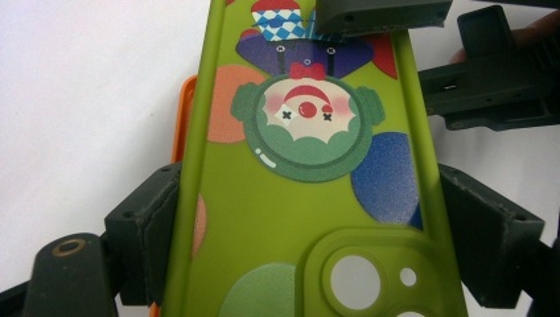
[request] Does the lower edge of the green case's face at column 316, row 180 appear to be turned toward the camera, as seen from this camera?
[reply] Yes
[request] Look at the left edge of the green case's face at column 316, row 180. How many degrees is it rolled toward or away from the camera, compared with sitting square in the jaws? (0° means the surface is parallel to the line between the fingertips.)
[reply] Toward the camera by 1°
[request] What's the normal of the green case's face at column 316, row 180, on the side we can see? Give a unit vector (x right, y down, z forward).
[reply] x=0.02, y=-0.35, z=-0.94
